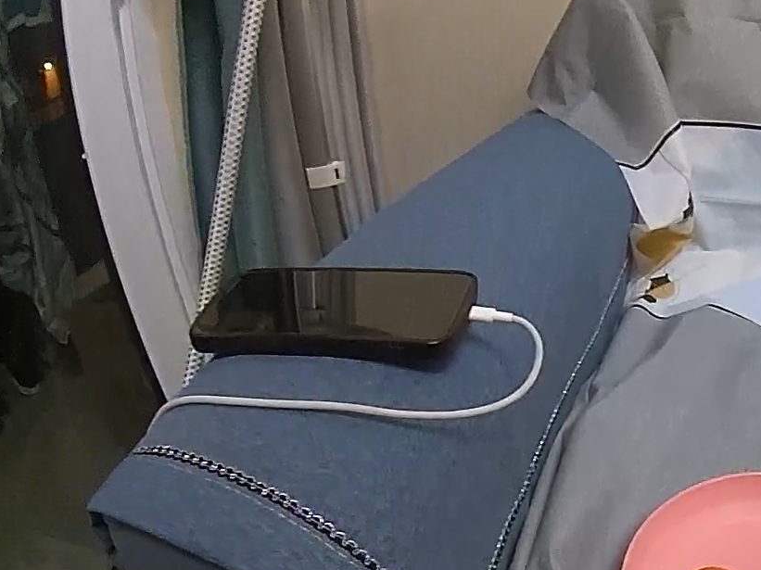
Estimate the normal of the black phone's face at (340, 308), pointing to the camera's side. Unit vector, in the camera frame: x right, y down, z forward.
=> (-0.13, -0.86, -0.49)
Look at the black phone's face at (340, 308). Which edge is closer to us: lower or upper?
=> the lower edge
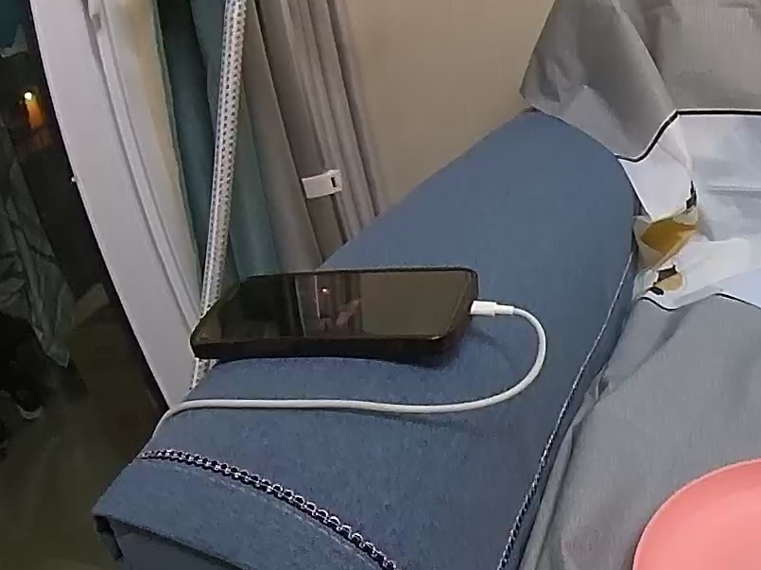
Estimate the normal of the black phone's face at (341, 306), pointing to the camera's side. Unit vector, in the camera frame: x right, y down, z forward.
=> (-0.17, -0.86, -0.48)
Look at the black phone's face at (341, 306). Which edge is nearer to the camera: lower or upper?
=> the lower edge
